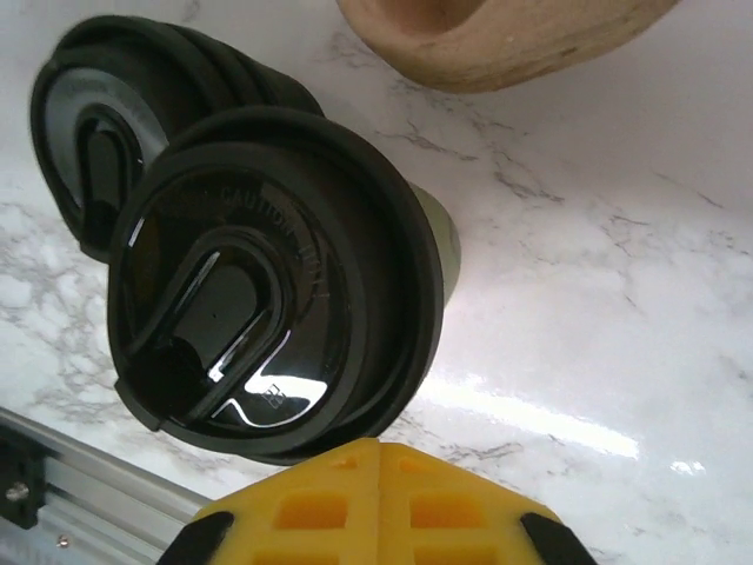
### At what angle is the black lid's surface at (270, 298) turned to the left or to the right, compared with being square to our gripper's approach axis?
Left by 19°

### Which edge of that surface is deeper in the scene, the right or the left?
Left

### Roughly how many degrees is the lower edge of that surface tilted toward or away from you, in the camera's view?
Away by 11°

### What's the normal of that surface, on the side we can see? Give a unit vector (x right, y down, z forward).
(-0.33, 0.13, -0.93)

